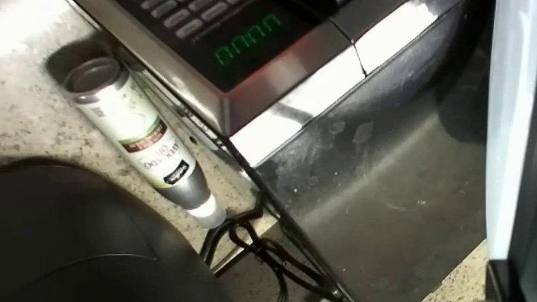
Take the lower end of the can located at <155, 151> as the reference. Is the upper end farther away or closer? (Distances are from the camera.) closer
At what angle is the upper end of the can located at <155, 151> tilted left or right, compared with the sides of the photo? left by 40°
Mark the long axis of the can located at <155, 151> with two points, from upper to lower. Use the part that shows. <82, 63> and <216, 225>
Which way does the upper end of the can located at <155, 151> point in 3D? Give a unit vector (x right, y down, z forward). [-0.32, -0.65, -0.69]
